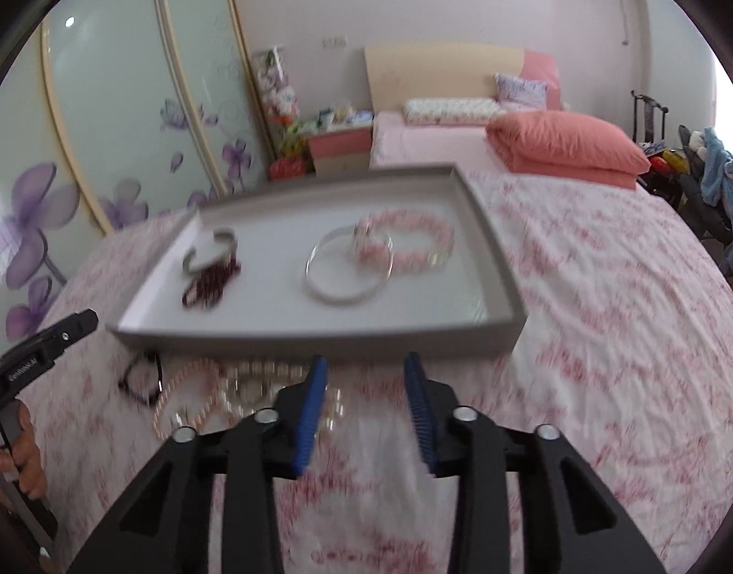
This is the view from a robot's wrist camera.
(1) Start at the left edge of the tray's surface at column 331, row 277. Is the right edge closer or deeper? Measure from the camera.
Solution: Closer
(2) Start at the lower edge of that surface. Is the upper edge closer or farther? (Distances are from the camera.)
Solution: Farther
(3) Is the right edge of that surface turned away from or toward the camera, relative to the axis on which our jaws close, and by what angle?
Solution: 9 degrees toward
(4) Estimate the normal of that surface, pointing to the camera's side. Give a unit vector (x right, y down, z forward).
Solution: x=-0.14, y=-0.68, z=-0.72
